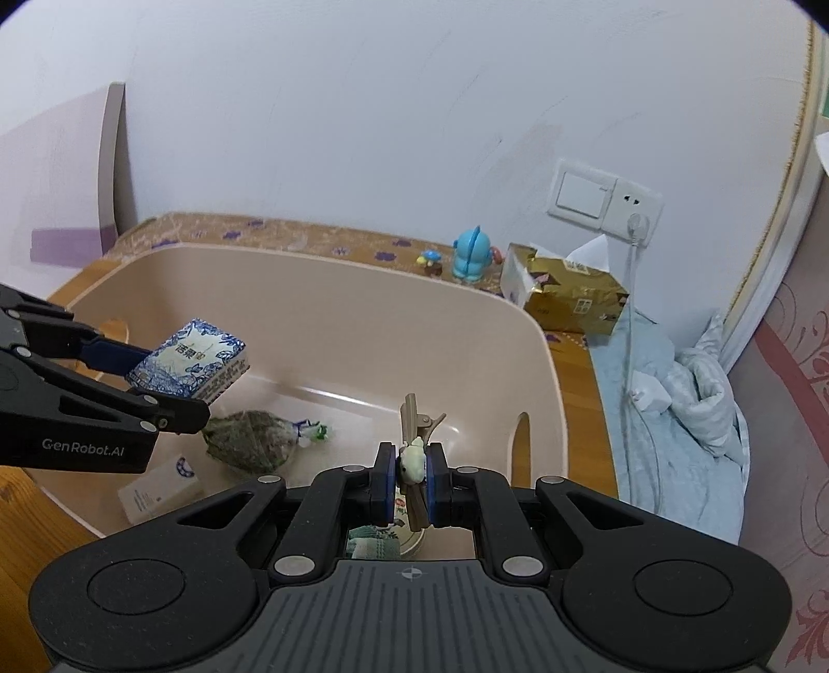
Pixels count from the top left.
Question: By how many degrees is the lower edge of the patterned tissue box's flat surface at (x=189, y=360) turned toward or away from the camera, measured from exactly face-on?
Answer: 45° toward.

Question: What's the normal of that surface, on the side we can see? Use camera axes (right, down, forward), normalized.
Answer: (0.16, -0.72, -0.68)

